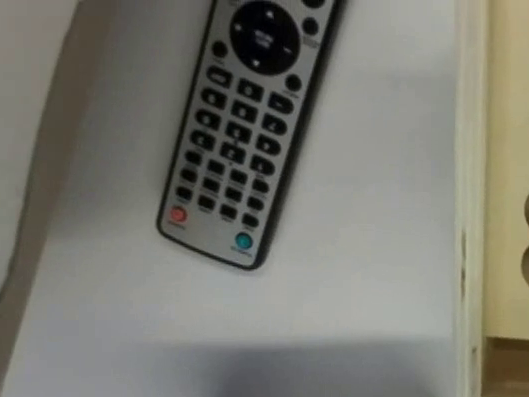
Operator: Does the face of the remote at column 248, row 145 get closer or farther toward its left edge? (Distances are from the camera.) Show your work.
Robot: Normal (right, down, forward): (-0.36, 0.16, -0.92)
Result: farther
